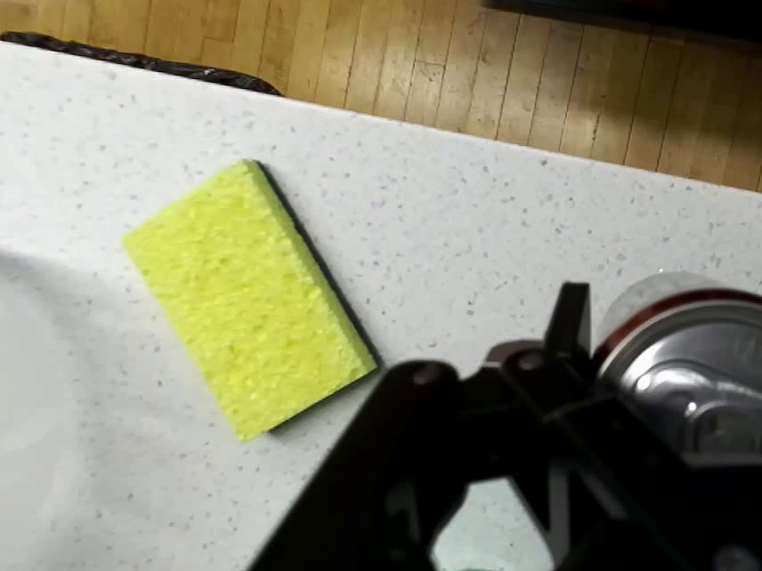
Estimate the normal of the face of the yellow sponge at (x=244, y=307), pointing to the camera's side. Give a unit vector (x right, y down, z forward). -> [-0.37, 0.12, -0.92]
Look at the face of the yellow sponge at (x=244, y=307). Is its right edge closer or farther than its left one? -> closer
